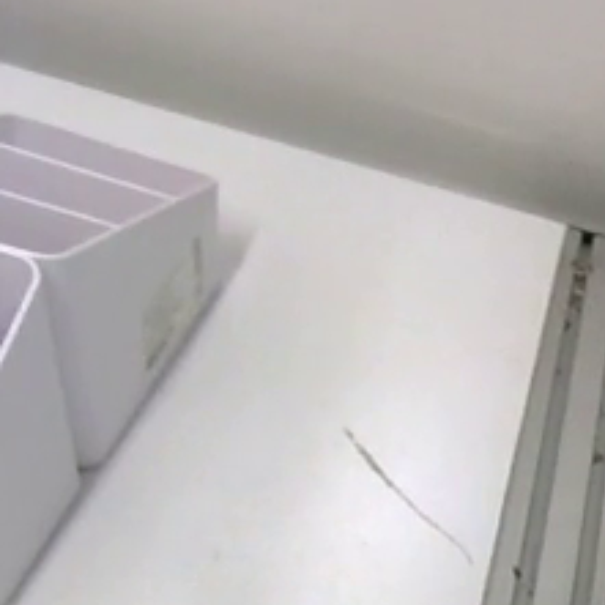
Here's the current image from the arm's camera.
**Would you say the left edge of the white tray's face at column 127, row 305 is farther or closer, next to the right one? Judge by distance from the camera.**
closer

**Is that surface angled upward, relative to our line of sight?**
no

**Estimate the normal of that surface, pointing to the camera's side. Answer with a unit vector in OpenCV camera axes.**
x=0.93, y=0.29, z=-0.21

